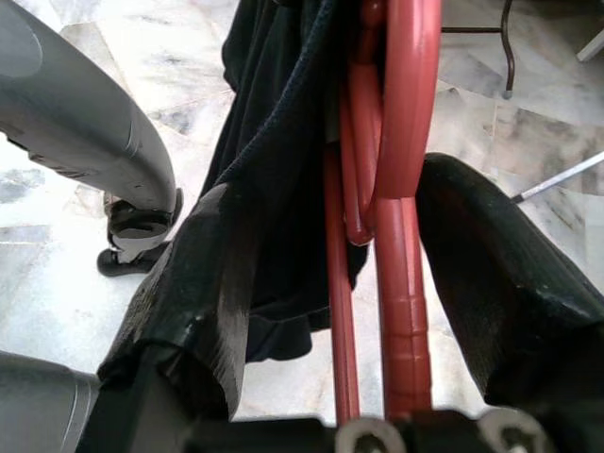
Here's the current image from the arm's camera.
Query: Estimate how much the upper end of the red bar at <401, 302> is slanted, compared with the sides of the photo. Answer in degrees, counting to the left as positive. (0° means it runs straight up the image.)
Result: 5
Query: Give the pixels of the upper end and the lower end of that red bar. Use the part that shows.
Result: <392, 198> and <412, 420>
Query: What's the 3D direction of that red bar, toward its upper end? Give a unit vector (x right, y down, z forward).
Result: (-0.05, -0.98, 0.18)
